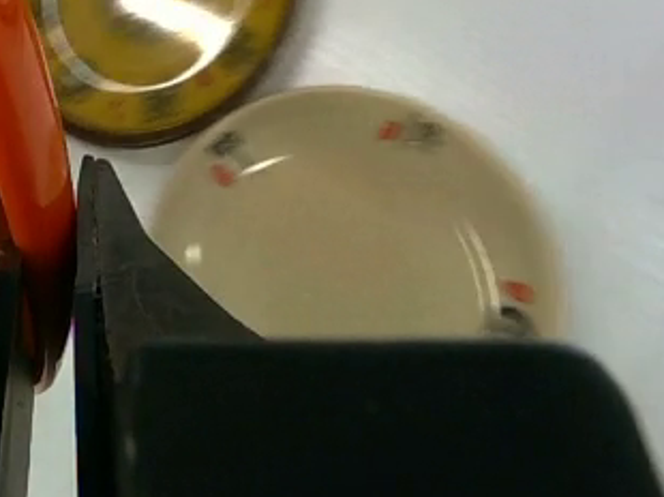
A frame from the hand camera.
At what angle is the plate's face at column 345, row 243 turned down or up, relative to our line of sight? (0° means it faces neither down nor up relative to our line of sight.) 1° down.
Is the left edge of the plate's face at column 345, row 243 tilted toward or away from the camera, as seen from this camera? Away from the camera.
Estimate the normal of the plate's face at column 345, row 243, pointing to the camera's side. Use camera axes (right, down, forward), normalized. x=-0.19, y=0.03, z=-0.98
